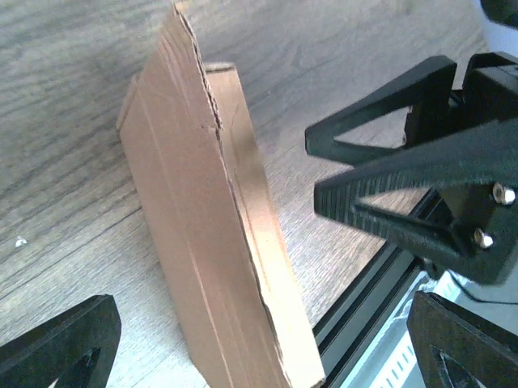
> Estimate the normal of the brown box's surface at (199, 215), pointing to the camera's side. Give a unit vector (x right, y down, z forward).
[-0.80, 0.27, -0.54]
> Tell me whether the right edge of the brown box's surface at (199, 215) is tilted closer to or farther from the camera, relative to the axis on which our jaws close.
closer to the camera
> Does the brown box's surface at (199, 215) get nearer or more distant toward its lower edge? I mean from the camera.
more distant
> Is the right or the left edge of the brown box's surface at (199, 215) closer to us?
the right edge
